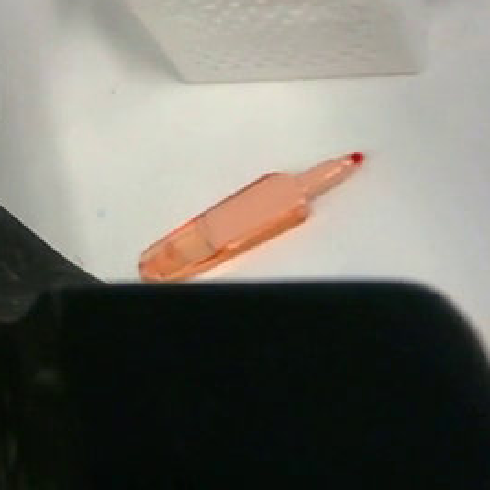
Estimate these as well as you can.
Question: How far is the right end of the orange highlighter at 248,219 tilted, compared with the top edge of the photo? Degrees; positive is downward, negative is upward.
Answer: -28

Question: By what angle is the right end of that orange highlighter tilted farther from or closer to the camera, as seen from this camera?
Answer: Closer by 4°.

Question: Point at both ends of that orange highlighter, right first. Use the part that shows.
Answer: 363,156 and 141,276

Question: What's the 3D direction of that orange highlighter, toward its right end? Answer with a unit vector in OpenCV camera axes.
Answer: (0.86, -0.51, -0.08)

